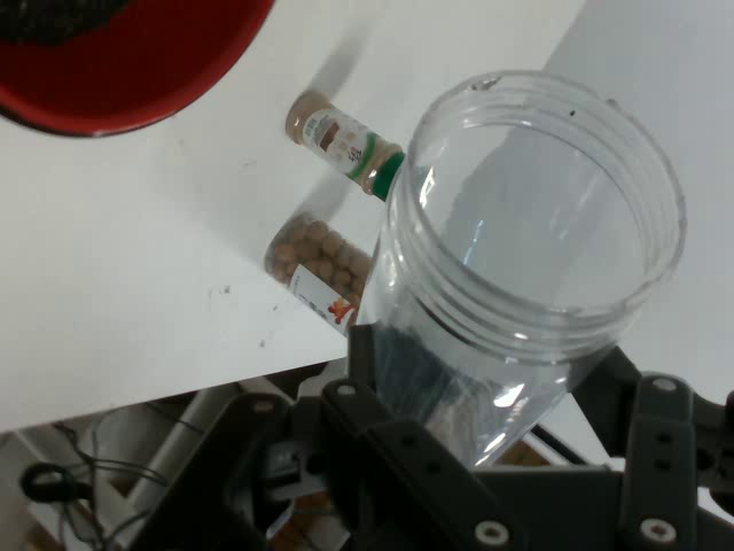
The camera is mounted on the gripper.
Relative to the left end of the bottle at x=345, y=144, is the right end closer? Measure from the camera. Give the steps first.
Ends: right x=397, y=181; left x=292, y=106
Axis, left to right (right, down, forward): x=0.75, y=0.58, z=-0.32
Result: yes
